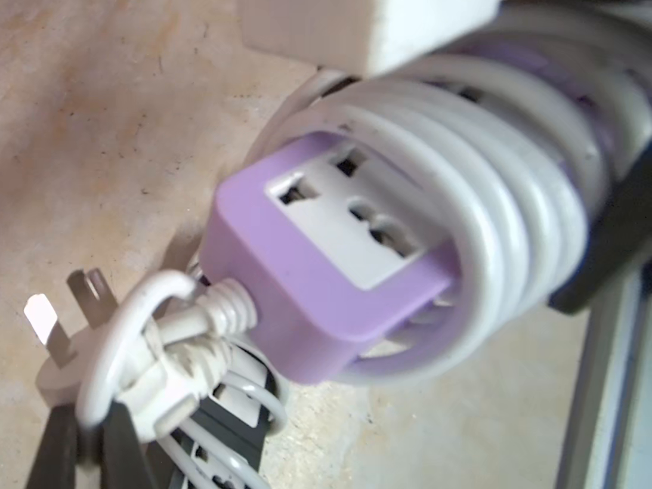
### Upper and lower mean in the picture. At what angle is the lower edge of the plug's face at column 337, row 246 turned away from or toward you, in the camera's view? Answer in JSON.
{"direction": "toward", "degrees": 33}

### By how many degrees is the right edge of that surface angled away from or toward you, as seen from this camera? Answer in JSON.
{"direction": "away", "degrees": 20}

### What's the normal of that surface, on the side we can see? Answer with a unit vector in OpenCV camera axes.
[0.28, -0.52, -0.81]

